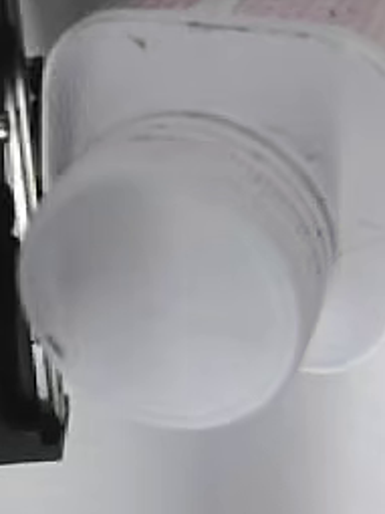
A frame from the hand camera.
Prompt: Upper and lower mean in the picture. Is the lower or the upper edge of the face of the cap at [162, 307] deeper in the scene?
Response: the lower edge

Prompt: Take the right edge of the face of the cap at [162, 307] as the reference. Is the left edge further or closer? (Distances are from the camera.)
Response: further

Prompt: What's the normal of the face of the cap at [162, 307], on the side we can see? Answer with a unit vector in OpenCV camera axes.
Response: (-0.31, 0.40, -0.86)

